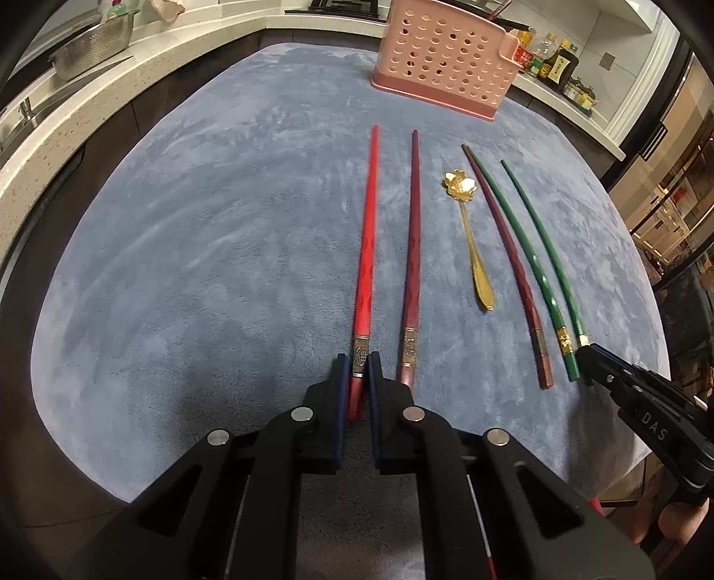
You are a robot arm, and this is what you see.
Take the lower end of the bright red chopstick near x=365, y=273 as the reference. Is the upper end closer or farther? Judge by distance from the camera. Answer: Farther
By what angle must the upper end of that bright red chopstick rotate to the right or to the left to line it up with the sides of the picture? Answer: Turn it 4 degrees to the left
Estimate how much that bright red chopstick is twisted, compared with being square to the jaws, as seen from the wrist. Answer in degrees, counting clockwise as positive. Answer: 6
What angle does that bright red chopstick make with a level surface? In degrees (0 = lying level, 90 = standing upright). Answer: 0 degrees
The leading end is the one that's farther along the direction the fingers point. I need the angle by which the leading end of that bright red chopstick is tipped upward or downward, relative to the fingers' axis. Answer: 47 degrees upward
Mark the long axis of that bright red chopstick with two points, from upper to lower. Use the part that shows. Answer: x=376, y=125 and x=354, y=422
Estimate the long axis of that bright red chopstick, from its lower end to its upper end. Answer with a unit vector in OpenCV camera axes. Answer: [0.08, -0.88, 0.47]
